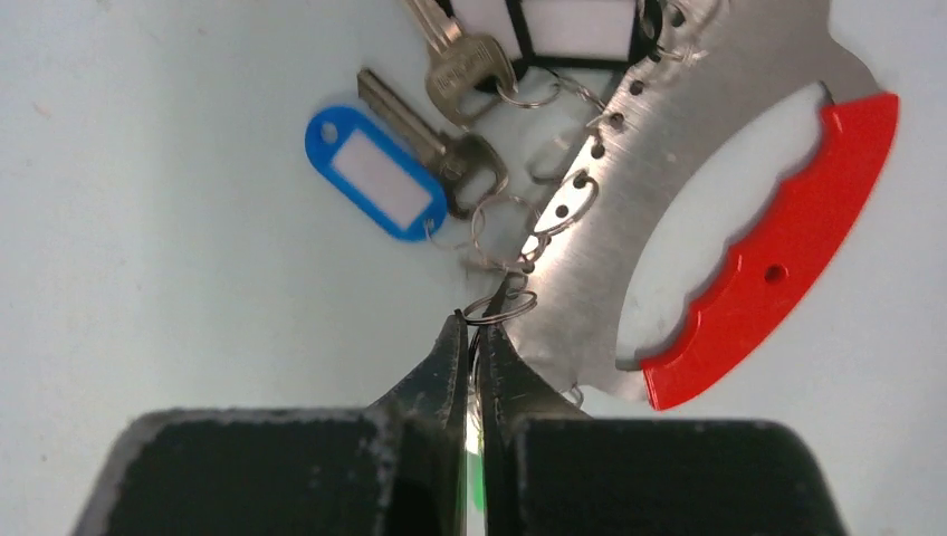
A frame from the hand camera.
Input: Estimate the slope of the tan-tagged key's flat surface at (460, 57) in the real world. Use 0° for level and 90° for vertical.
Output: 7°
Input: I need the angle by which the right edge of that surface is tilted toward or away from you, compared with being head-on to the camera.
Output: 7° toward me
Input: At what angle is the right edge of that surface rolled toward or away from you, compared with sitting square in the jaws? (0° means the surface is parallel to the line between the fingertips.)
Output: 5° toward me
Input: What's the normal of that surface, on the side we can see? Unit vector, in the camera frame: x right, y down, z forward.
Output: [-0.10, 0.24, -0.96]
